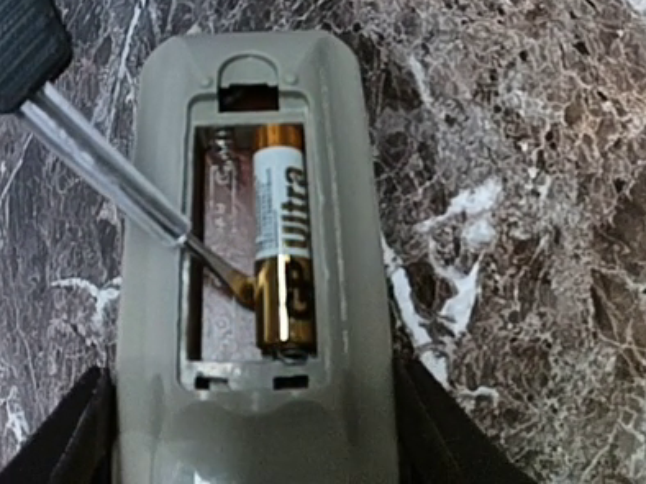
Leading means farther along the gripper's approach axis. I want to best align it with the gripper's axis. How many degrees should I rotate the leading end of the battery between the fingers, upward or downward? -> turn it down by 30 deg
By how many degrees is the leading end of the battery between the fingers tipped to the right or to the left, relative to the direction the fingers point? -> right by 1 deg
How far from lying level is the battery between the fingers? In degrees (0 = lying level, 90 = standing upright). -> 13 deg
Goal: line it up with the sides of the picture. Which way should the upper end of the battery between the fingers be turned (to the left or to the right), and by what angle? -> turn it right by 2 deg
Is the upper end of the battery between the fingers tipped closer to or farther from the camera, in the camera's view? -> farther
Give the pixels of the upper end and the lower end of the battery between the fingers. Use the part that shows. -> (x=279, y=124) and (x=285, y=362)
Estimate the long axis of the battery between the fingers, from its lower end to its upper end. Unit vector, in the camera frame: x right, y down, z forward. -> [-0.06, -0.93, 0.36]
